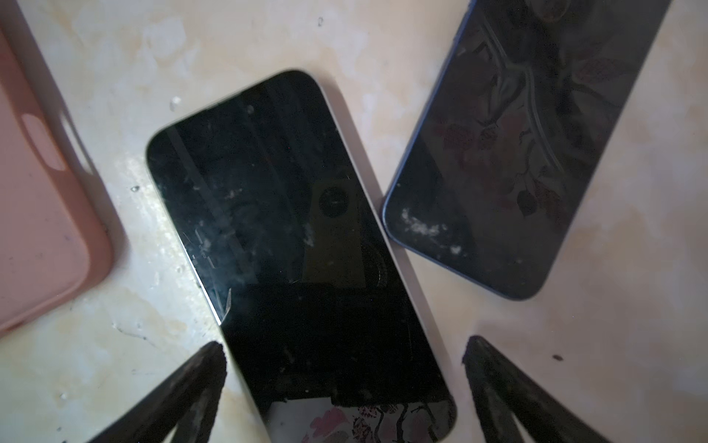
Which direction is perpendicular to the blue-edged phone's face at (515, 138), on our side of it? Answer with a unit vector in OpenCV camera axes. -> (0.06, 0.05, -1.00)
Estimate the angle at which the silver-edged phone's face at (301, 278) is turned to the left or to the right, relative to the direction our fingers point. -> 2° right
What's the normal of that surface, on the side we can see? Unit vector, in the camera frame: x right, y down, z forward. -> (0.09, 0.04, -1.00)
